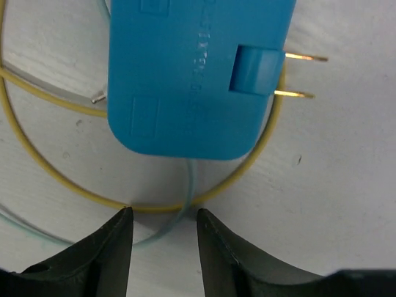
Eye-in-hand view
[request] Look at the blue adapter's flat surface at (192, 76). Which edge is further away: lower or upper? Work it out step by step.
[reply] Normal (right, down, forward): [0.10, 0.38, -0.92]
Result: Lower
